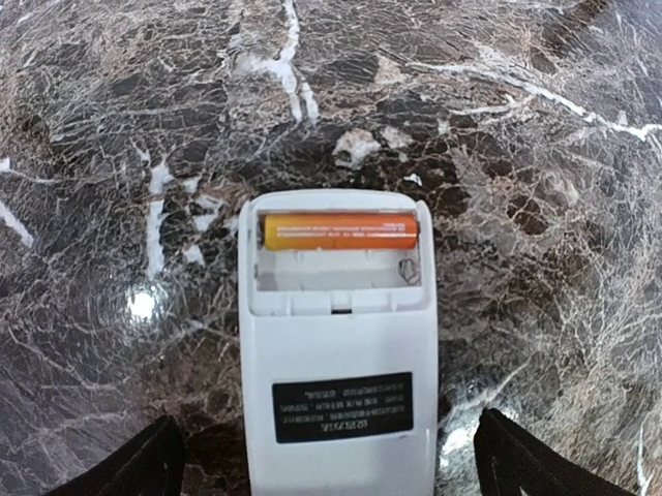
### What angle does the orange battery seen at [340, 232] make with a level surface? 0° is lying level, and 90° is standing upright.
1°.

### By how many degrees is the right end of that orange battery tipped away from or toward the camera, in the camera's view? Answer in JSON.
{"direction": "away", "degrees": 7}

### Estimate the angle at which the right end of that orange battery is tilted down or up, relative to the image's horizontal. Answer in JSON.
{"direction": "down", "degrees": 1}

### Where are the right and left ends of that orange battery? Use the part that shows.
[417, 233] and [264, 231]

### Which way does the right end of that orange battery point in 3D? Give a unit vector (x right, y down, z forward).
[1.00, 0.01, 0.10]

